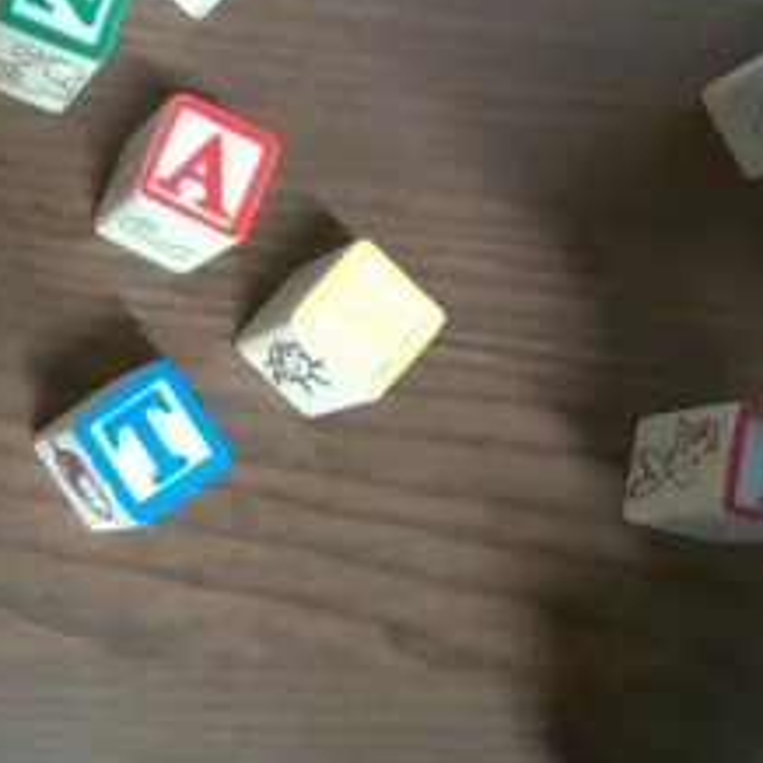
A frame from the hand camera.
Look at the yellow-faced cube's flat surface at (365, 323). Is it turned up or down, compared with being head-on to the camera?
up

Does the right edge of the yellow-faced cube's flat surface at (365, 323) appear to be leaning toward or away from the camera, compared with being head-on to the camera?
away from the camera

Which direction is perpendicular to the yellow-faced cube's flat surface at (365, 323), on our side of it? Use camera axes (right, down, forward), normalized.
x=0.53, y=-0.11, z=-0.84

